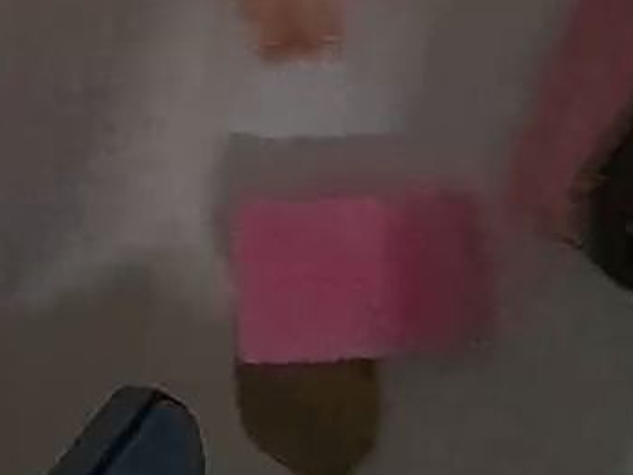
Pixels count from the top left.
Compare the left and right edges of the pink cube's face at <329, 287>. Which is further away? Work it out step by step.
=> Normal (right, down, forward): x=-0.47, y=0.03, z=-0.88
Result: left
